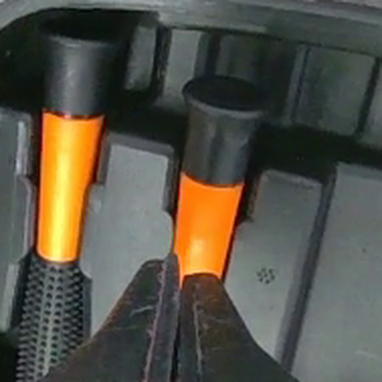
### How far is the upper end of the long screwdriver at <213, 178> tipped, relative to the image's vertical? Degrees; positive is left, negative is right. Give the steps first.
Ends: upper <230, 77>; lower <196, 279>
Result: -10

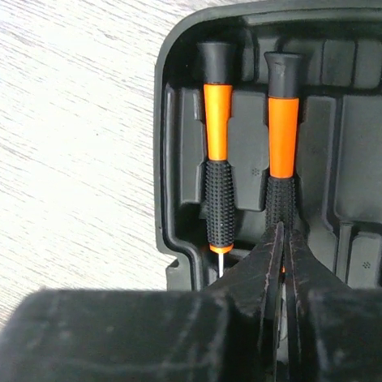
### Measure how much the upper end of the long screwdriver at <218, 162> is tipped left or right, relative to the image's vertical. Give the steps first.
Ends: upper <215, 42>; lower <222, 276>
Result: 2 degrees left

